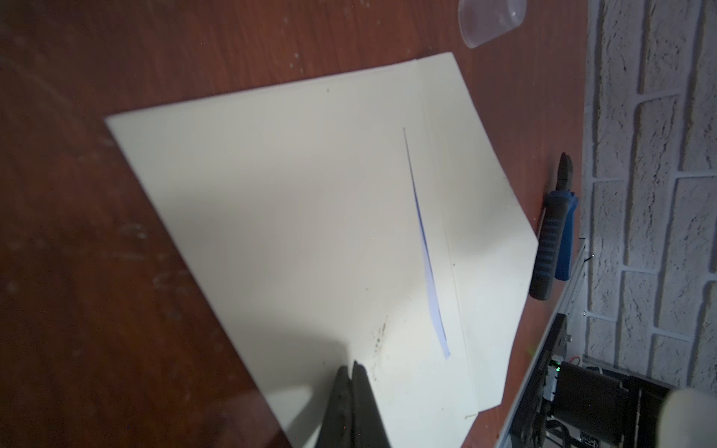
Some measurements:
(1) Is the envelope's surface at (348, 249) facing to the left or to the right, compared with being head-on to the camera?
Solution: Right.
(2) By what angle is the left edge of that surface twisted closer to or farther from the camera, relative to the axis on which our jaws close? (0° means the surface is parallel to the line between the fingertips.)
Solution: Closer by 39 degrees.
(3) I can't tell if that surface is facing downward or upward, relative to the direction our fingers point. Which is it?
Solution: Up.
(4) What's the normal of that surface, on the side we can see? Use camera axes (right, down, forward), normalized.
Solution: [0.66, 0.05, -0.75]
